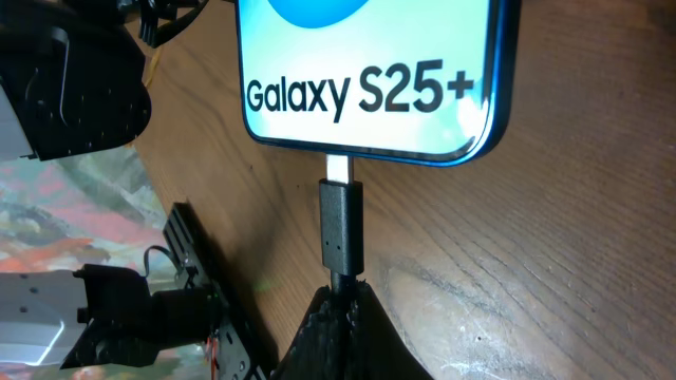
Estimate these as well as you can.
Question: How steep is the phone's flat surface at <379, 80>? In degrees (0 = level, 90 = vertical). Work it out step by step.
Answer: Normal (right, down, forward): x=-0.69, y=0.17, z=-0.70
Up: x=-0.67, y=-0.11, z=-0.74
Result: 16°.

